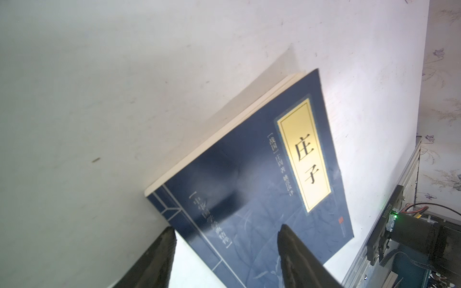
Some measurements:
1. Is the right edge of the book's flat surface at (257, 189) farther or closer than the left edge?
Farther
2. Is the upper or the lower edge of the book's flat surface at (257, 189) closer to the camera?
Upper
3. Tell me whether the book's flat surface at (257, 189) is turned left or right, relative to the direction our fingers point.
Right
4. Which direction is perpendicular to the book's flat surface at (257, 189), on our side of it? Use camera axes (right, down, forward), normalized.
[0.44, 0.23, -0.87]
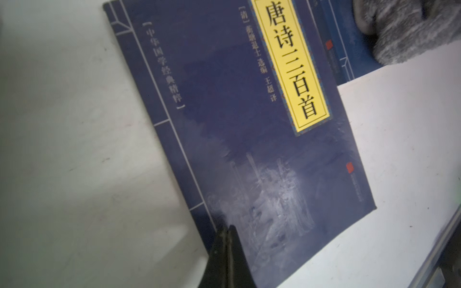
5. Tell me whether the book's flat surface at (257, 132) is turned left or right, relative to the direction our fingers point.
Right
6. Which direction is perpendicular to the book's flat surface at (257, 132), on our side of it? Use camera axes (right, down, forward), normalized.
[0.30, -0.01, -0.95]
